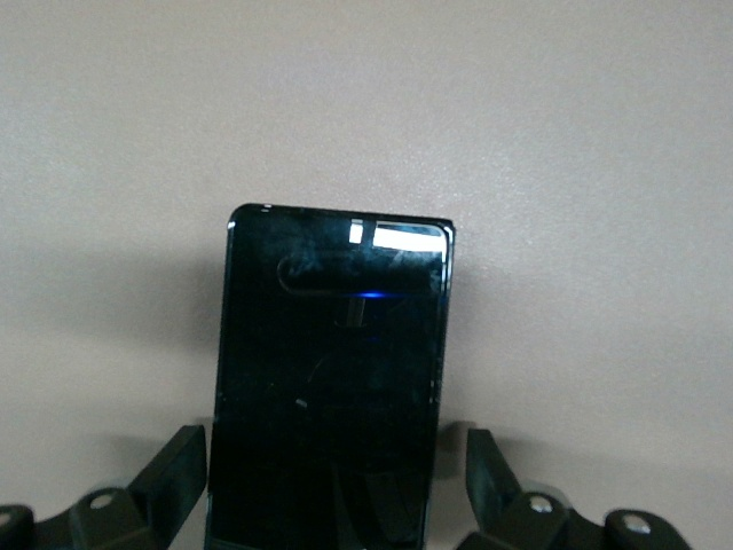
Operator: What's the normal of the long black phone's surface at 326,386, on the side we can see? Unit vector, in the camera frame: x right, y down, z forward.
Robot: (-0.04, 0.04, -1.00)
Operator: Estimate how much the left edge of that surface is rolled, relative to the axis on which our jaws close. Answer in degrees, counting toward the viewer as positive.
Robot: -2
